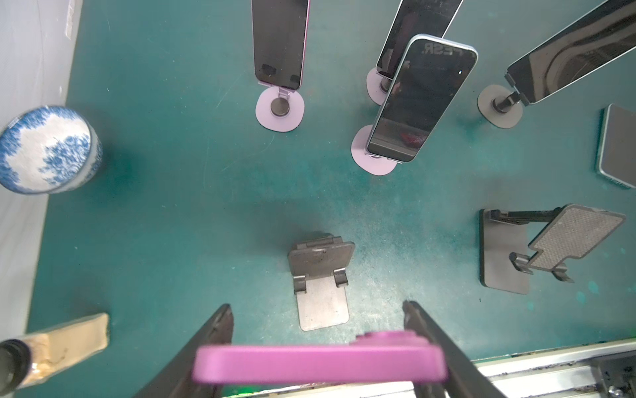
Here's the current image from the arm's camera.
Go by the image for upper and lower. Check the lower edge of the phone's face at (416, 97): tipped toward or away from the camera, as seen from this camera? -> away
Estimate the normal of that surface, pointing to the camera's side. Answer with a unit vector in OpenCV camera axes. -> [-0.16, 0.76, -0.63]
